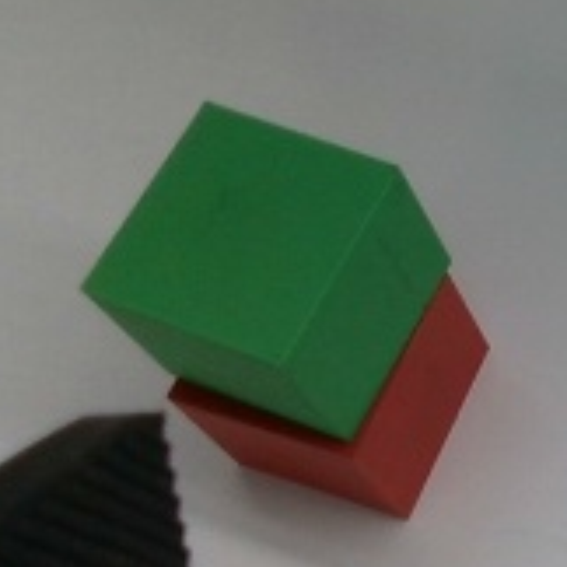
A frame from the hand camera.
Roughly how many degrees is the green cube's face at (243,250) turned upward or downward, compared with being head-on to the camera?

Up by 24 degrees.

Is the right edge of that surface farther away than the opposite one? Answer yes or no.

No.

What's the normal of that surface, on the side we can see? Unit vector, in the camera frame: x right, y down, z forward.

x=-0.28, y=-0.37, z=-0.88

